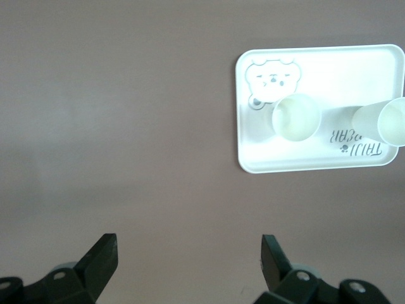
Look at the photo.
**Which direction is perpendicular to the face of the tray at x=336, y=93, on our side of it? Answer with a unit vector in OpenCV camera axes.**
(0.03, 0.15, -0.99)

